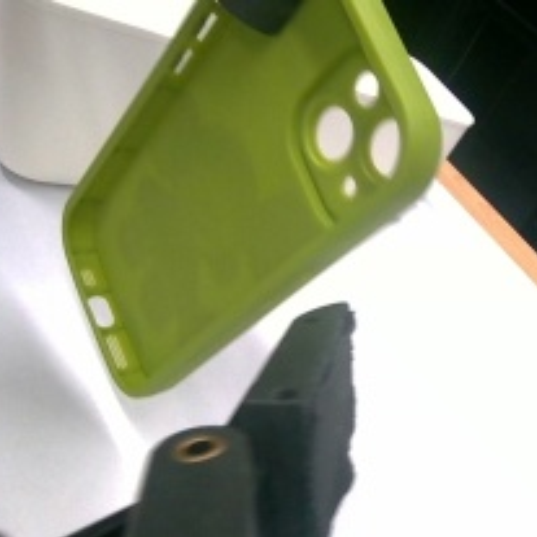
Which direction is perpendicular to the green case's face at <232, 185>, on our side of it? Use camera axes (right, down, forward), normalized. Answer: x=-0.76, y=0.09, z=-0.65
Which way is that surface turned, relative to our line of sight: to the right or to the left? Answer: to the left
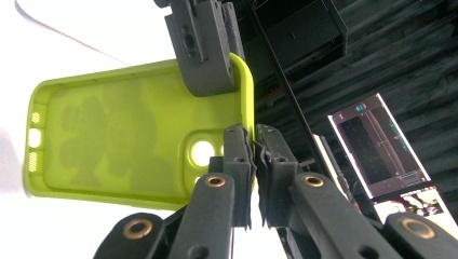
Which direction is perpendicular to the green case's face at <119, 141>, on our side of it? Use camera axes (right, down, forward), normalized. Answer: x=-0.29, y=-0.08, z=-0.95
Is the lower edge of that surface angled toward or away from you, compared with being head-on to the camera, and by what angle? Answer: toward me by 3 degrees
